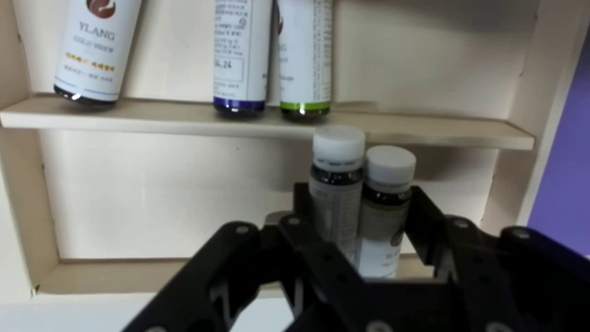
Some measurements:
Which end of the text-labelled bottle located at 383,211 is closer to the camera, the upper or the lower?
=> the upper end
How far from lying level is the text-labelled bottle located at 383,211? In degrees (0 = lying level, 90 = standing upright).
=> 2 deg
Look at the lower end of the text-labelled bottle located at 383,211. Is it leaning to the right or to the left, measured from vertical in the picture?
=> to the left
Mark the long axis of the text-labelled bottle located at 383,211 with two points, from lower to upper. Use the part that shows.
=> 373,279 and 392,146
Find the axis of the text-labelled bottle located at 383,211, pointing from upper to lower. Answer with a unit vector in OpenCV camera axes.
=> (-0.03, 0.93, 0.36)
